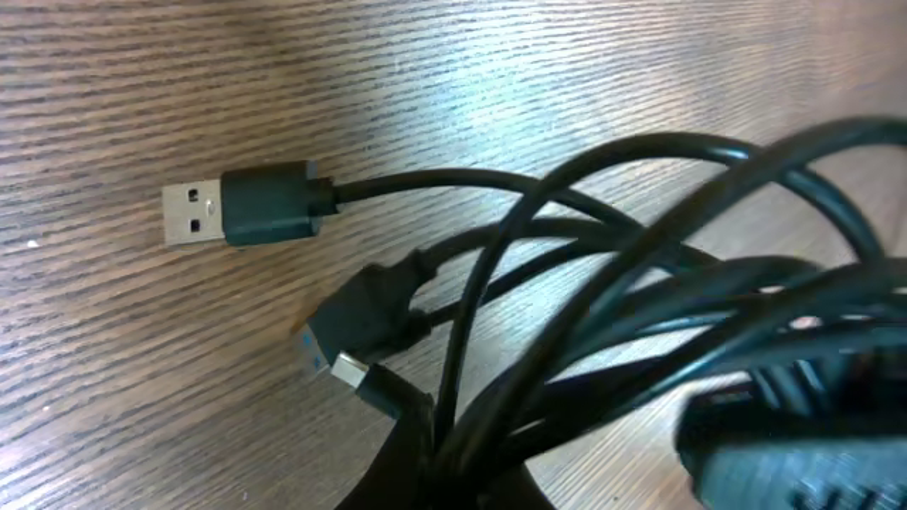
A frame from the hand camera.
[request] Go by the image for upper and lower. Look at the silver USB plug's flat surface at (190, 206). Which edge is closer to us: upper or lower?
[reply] Upper
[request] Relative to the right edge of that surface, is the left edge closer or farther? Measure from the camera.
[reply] Closer
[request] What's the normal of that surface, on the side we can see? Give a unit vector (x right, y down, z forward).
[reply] x=0.61, y=0.25, z=-0.76
